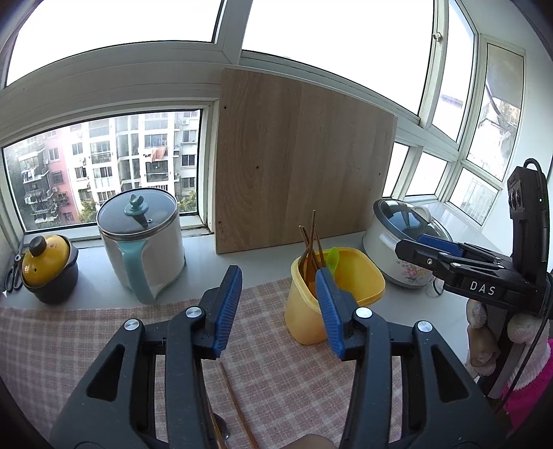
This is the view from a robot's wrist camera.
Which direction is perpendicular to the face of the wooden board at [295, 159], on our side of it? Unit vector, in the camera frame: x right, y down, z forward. [0.42, 0.44, -0.79]
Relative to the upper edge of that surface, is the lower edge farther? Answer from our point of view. yes
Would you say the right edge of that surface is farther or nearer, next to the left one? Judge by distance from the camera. farther
